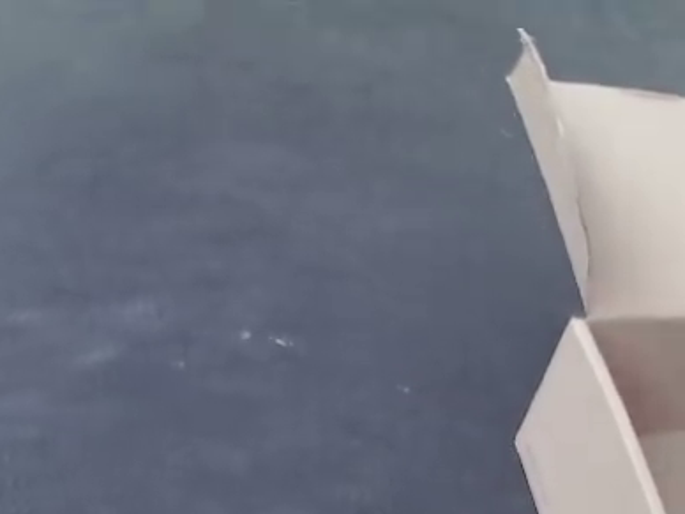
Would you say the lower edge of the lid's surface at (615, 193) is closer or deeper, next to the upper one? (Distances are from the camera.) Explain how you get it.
Normal (right, down, forward): x=0.24, y=-0.50, z=-0.84
Result: Closer
